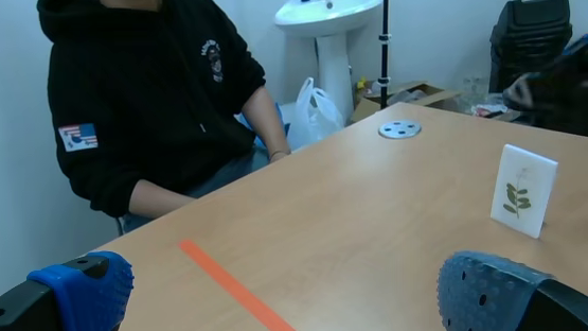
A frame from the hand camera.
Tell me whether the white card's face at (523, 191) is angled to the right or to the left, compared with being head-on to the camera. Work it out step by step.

Normal (right, down, forward): [-0.75, 0.33, -0.58]
Result: Left.

